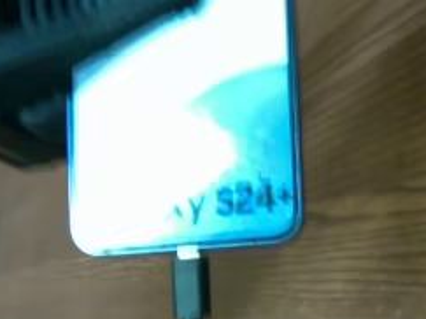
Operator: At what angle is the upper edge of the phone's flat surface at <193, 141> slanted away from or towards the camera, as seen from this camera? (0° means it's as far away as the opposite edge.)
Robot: 18 deg away from the camera
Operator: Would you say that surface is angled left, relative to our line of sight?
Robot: Yes
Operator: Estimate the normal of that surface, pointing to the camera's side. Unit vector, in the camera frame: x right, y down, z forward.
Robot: (-0.34, -0.27, -0.90)
